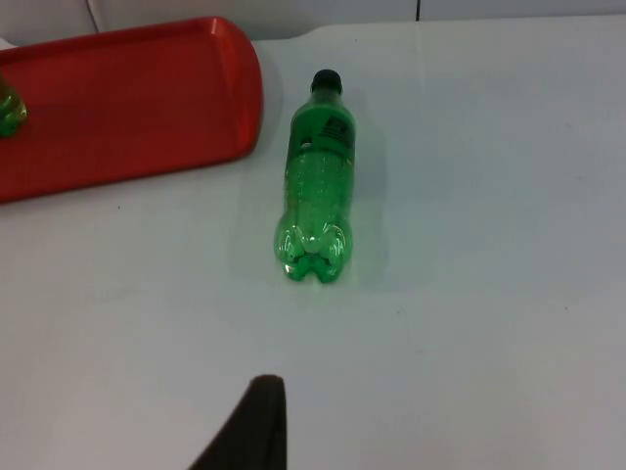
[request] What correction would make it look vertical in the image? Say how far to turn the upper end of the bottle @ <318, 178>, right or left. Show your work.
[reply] Ends: upper <325, 69>; lower <311, 281>
Result: Turn it left by 4 degrees
